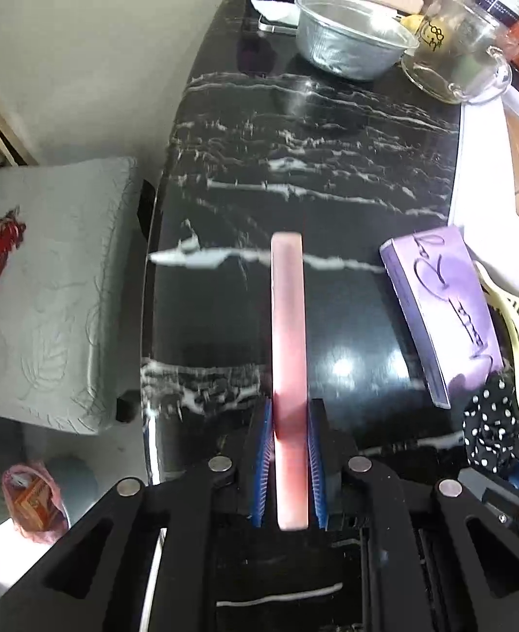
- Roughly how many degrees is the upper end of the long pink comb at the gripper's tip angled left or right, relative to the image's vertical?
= 2 degrees left
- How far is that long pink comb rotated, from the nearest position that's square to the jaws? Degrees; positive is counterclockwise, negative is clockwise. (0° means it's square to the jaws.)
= 3
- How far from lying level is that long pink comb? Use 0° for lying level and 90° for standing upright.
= 3 degrees
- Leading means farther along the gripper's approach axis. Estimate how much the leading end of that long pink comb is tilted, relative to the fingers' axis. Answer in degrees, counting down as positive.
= -65
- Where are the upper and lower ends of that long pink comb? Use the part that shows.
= (284, 232) and (295, 529)
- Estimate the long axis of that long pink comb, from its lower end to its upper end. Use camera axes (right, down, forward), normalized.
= x=-0.02, y=-0.98, z=0.22
